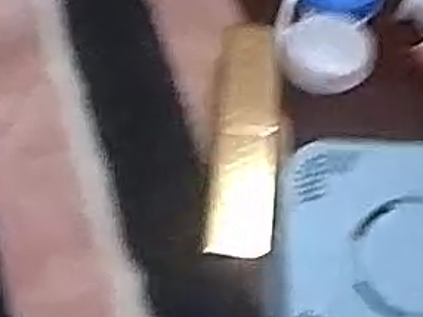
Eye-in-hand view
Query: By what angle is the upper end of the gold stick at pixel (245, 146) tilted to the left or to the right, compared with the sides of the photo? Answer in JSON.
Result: {"direction": "right", "degrees": 4}
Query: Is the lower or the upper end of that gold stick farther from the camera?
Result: upper
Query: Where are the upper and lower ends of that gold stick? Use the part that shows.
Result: (253, 24) and (236, 267)
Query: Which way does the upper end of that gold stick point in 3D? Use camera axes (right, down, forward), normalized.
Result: x=0.08, y=-0.91, z=0.41
